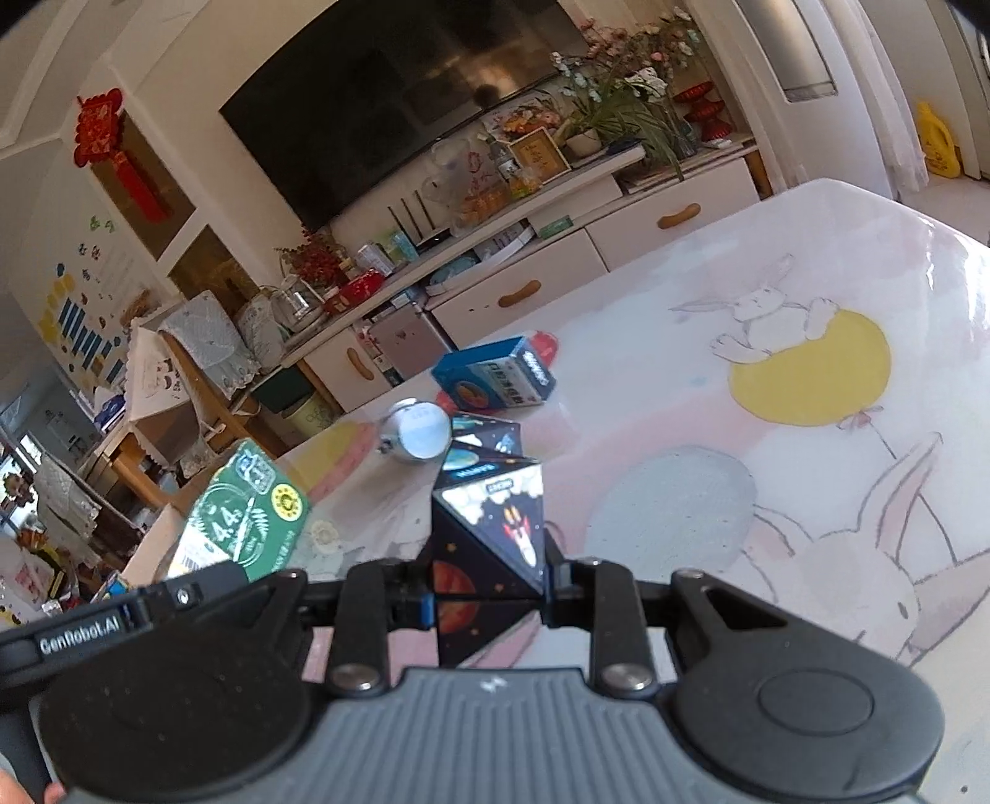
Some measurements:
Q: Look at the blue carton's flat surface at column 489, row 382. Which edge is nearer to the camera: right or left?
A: Right.
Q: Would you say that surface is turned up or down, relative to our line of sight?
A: Down.
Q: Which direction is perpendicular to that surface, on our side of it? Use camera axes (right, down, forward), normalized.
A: (-0.48, 0.67, -0.56)
